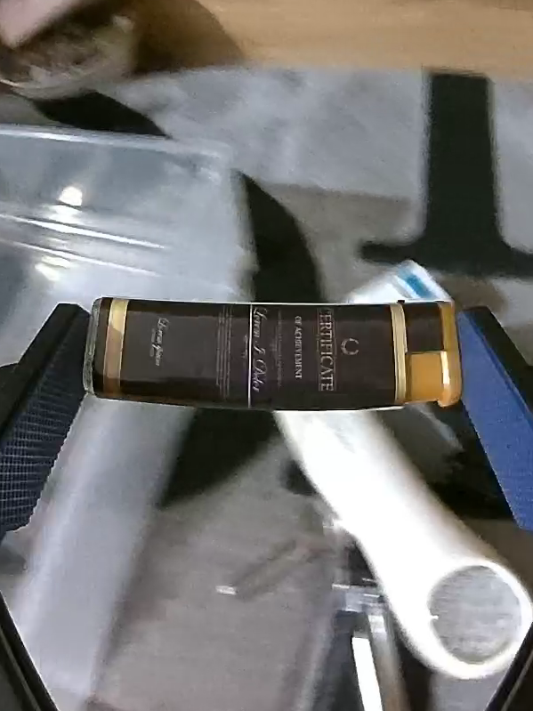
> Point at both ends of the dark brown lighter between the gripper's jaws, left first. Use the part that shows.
(84, 350) and (461, 353)
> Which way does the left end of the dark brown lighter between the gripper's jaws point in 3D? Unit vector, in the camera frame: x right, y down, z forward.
(-1.00, -0.01, 0.03)
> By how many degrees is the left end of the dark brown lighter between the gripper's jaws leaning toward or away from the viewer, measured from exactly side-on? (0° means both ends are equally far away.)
1 degree away
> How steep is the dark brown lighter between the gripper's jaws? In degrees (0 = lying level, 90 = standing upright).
5 degrees
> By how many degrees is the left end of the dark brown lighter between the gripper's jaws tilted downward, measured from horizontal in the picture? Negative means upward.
-1
